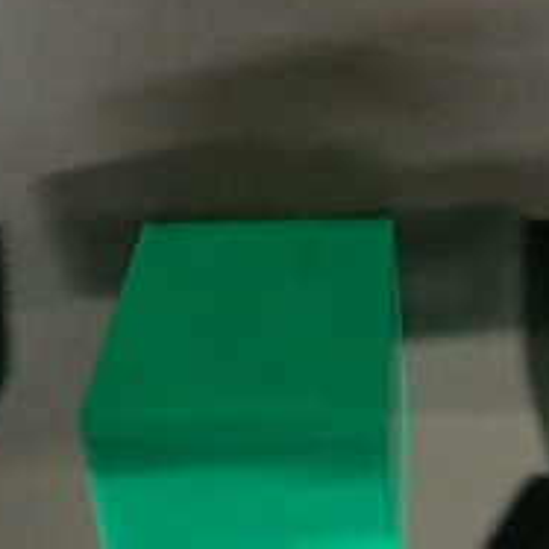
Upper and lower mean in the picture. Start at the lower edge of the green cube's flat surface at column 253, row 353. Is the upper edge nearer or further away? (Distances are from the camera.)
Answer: further away
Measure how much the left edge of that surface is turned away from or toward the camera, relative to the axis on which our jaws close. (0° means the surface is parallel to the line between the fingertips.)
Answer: 3 degrees away from the camera
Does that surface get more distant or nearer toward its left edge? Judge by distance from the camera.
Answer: more distant
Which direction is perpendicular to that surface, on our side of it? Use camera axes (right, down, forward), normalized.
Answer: x=-0.09, y=-0.77, z=-0.64
